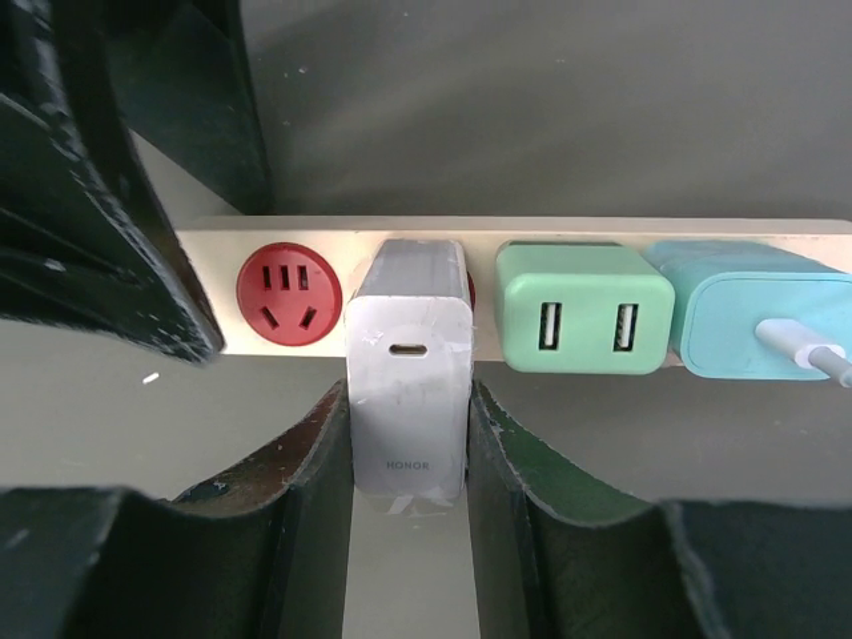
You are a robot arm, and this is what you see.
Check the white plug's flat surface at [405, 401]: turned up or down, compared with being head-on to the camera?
Down
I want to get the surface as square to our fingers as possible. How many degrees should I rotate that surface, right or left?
0 degrees
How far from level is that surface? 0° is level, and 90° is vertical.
11 degrees
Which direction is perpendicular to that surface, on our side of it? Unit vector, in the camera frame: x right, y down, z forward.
[0.01, 0.27, -0.96]
